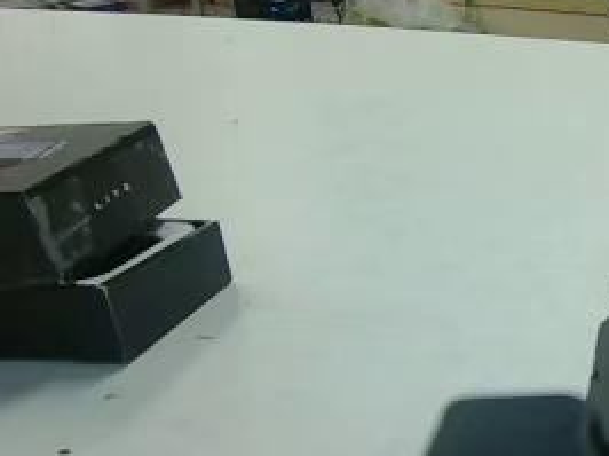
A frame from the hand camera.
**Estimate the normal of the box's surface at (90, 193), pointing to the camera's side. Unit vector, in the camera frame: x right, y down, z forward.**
x=0.87, y=-0.01, z=-0.49

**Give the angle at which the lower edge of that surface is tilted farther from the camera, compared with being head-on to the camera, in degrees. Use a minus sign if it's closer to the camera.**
-2

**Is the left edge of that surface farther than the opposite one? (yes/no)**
no

